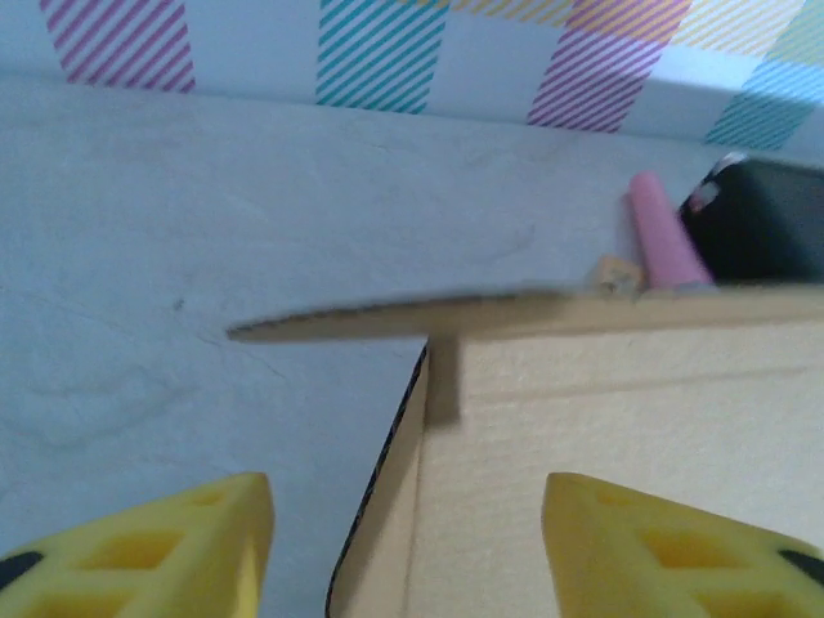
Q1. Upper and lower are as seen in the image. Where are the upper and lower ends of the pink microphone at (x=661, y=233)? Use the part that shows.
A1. (x=636, y=174) and (x=686, y=294)

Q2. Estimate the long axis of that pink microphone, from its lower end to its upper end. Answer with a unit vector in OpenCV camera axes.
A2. (0.12, -0.68, 0.72)

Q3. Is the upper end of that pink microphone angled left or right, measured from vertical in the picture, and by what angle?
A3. 22° left

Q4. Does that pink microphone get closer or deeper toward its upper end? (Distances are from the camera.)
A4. deeper

